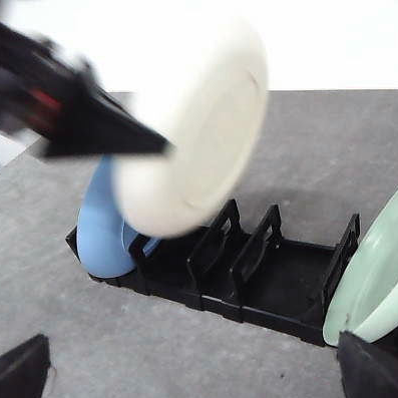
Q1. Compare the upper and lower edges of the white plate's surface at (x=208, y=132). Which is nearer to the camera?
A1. The upper edge

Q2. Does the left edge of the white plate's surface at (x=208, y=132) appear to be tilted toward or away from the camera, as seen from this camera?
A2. Toward the camera

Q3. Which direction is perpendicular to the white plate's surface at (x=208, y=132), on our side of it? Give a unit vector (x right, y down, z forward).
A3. x=0.76, y=0.42, z=-0.50

